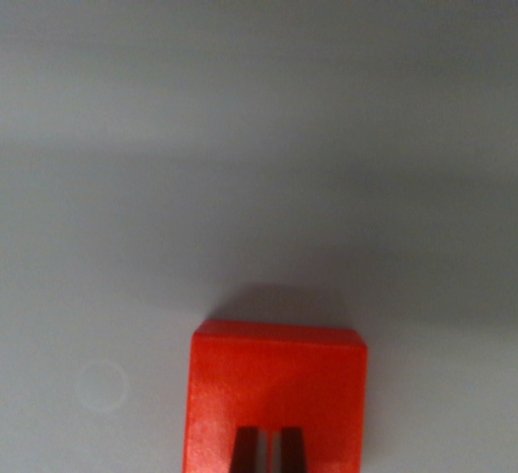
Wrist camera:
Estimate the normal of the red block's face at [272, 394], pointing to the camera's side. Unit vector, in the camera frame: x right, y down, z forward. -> [-0.03, 0.00, -1.00]
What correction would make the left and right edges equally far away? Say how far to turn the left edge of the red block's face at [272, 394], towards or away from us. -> Turn it towards us by 1 deg.
